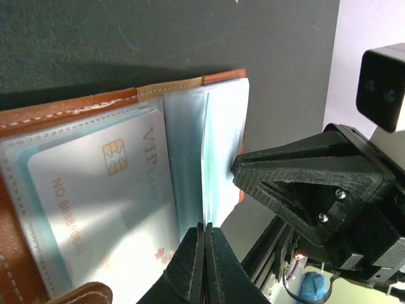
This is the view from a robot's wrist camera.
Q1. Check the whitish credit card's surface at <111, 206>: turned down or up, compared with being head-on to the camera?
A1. down

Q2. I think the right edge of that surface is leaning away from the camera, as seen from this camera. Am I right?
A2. yes

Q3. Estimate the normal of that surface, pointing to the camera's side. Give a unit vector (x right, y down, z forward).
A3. [0.84, 0.16, -0.51]

